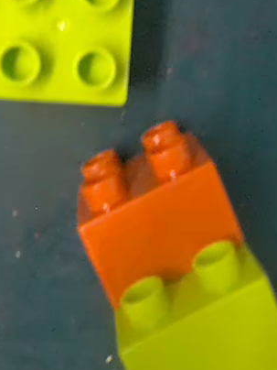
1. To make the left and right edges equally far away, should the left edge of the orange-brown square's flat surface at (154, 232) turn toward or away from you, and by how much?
Turn it away from me by 6 degrees.
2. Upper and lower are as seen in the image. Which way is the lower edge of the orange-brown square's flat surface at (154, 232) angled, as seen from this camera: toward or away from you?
Away.
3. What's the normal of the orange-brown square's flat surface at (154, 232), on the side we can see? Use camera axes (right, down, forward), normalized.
x=0.07, y=0.30, z=-0.95
